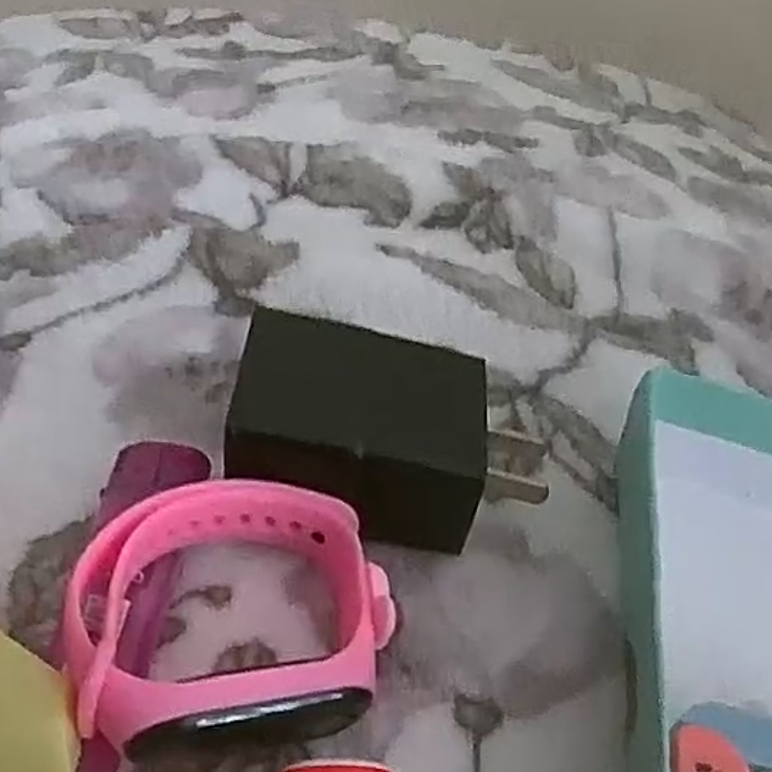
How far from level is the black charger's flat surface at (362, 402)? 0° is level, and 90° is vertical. 7 degrees
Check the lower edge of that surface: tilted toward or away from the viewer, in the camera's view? toward the viewer
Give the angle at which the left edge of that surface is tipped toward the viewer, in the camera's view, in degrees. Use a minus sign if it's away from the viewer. 14
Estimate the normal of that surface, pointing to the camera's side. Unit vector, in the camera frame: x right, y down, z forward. [0.20, -0.70, -0.69]
